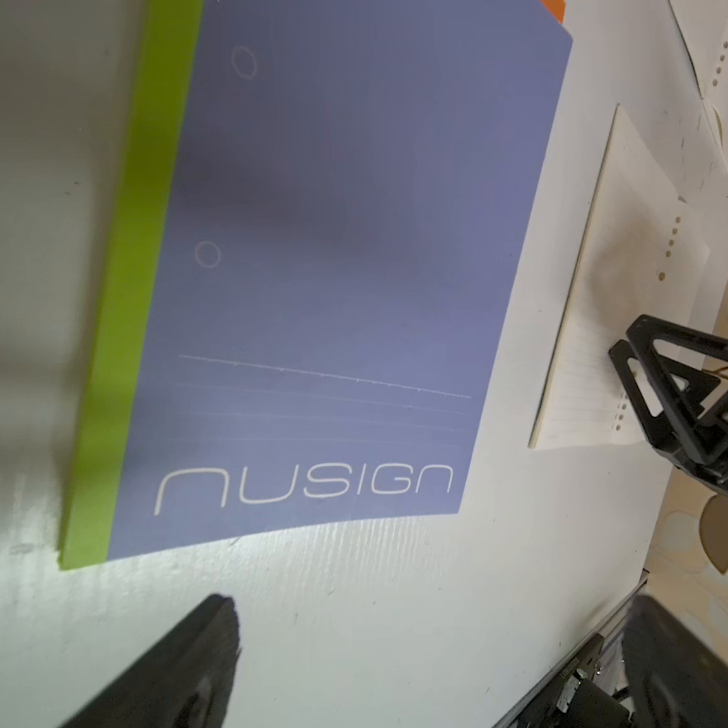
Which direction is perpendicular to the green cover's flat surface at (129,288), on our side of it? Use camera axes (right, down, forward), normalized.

[0.61, 0.23, -0.76]

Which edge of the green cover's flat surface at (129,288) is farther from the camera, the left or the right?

right

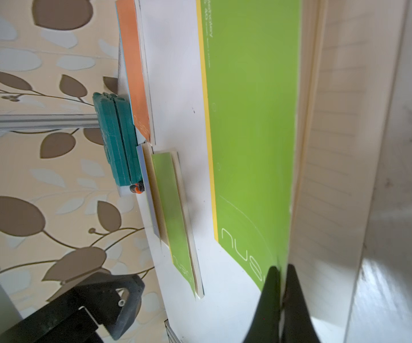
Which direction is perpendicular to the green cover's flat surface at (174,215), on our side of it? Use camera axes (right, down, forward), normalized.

[-0.89, 0.20, -0.41]

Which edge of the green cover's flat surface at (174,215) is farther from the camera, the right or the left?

left

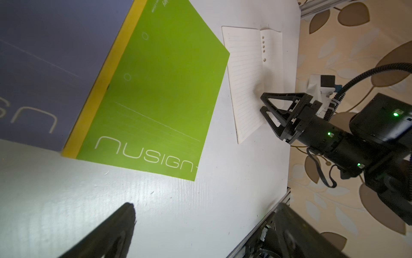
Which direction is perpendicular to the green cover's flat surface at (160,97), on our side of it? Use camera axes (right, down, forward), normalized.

[0.71, 0.08, -0.70]

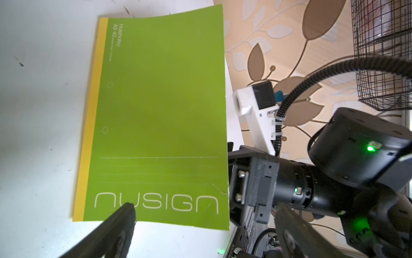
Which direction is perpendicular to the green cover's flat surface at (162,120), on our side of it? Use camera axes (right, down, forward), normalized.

[-0.13, -0.19, -0.97]

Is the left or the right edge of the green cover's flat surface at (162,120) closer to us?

right

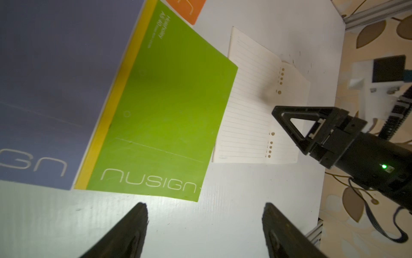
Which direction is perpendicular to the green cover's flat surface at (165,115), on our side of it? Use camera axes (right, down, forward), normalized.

[0.55, 0.11, -0.83]

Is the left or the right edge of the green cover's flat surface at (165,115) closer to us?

left

